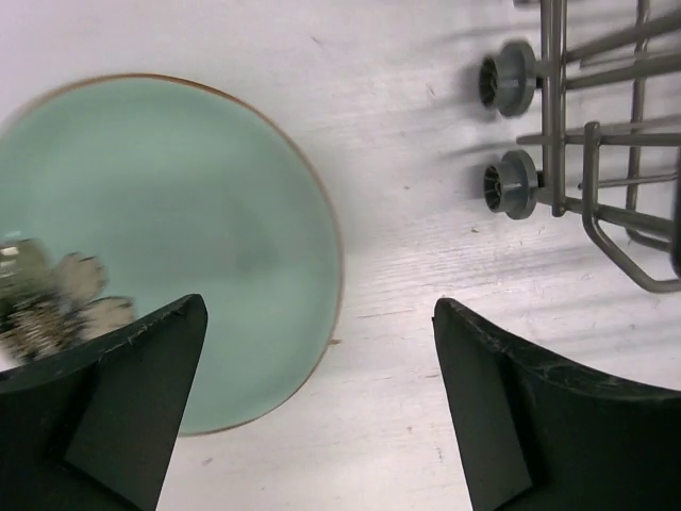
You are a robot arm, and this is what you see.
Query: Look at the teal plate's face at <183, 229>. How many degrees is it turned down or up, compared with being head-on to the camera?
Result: 11 degrees down.
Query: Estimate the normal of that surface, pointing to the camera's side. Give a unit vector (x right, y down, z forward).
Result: [0.04, 0.23, -0.97]
